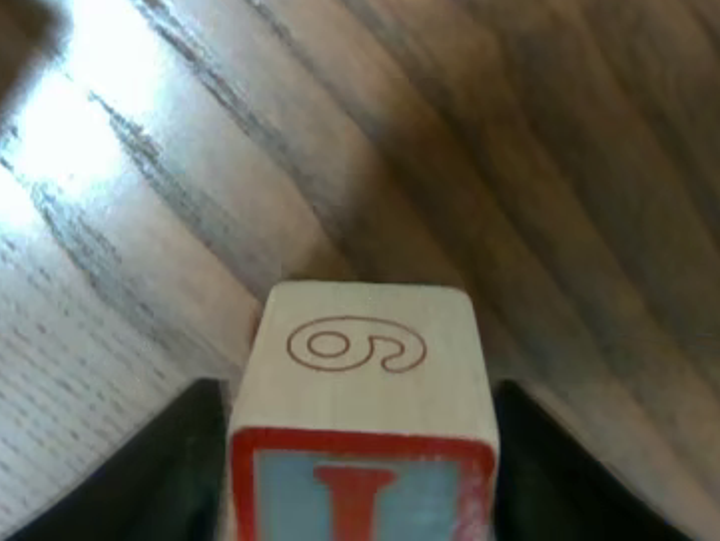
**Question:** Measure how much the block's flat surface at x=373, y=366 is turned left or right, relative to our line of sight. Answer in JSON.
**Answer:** {"direction": "right", "degrees": 4}

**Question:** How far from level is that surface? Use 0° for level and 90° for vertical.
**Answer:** 88 degrees.

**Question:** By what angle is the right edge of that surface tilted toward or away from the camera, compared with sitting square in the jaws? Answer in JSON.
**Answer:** {"direction": "away", "degrees": 1}

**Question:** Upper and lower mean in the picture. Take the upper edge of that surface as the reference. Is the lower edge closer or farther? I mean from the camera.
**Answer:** Closer.

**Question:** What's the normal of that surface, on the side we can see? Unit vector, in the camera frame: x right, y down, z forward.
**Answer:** (0.04, -0.84, -0.54)

